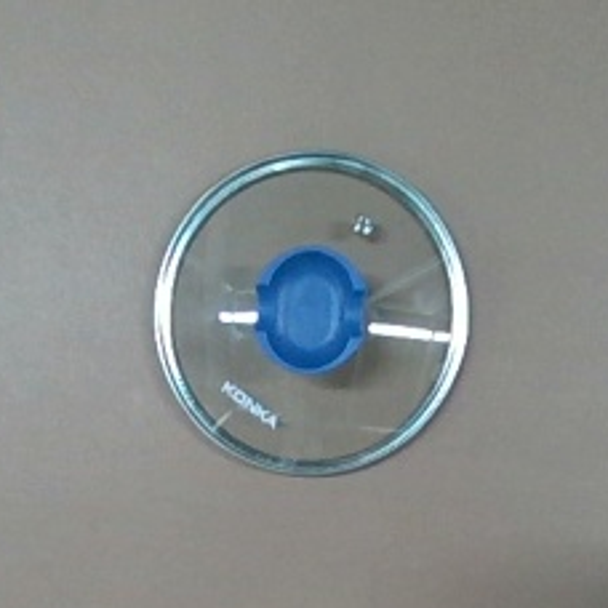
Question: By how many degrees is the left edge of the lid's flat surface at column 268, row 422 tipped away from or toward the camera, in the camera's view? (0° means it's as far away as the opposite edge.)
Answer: Away by 2°.

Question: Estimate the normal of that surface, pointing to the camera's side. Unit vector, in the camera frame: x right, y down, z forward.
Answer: [0.00, -0.11, -0.99]

